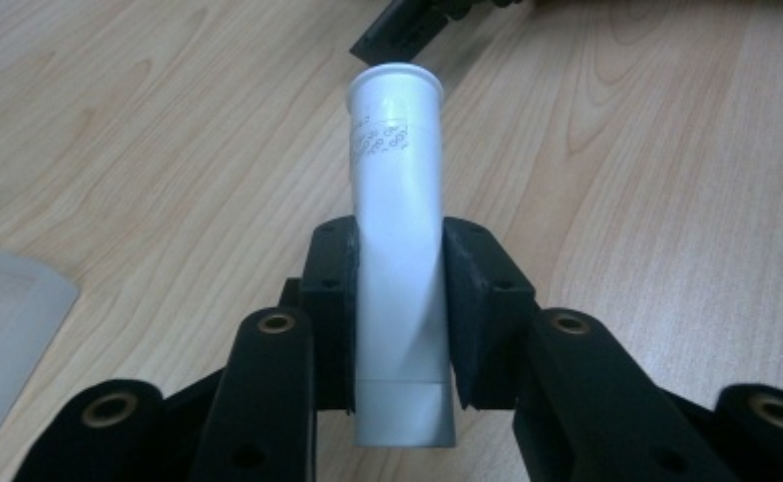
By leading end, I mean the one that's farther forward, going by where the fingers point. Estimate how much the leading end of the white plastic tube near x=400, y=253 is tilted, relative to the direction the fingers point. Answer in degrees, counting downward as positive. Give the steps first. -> Ends: upper x=400, y=64; lower x=398, y=446
Axis, lower to upper (right, down, forward): [0.01, -0.96, 0.27]
Fingers: [-0.07, -0.32, 0.95]
Result: -56
